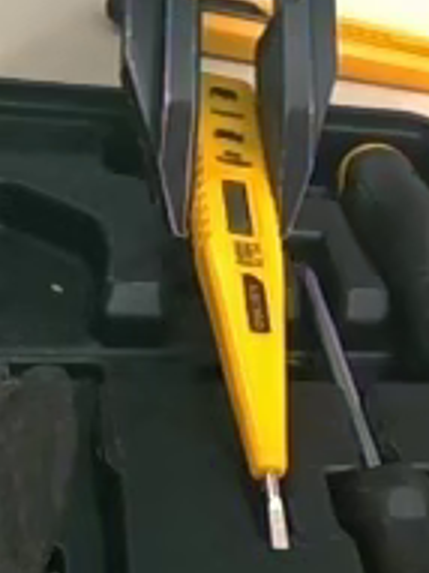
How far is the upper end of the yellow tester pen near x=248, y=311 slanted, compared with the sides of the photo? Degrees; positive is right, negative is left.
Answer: -7
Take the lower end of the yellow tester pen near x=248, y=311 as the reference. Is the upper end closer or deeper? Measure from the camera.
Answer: Deeper
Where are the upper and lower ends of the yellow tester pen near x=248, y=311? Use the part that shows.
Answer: x=218, y=75 and x=278, y=548
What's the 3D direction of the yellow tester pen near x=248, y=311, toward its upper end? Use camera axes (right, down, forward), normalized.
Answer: [-0.09, -0.81, 0.58]
